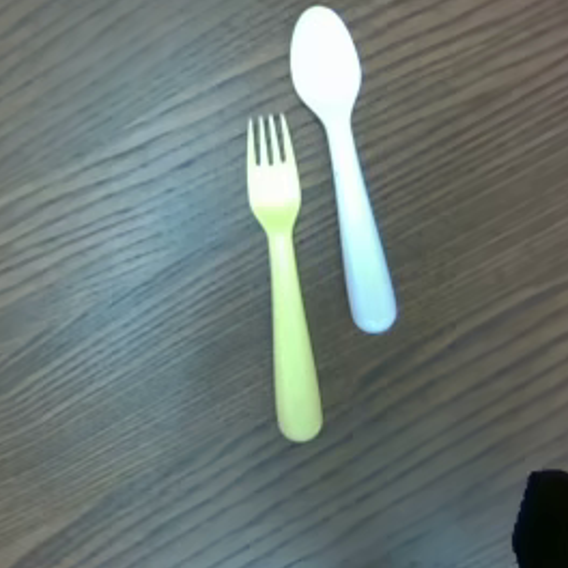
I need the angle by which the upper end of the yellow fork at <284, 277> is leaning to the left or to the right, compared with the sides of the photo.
6° left
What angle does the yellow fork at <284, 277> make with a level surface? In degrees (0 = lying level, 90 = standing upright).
0°
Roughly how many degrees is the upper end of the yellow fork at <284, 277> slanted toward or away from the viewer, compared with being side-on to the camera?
3° toward
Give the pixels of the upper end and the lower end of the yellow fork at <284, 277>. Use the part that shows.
<266, 117> and <302, 440>
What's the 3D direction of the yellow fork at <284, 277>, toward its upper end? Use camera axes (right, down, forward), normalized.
(-0.10, -0.99, -0.05)
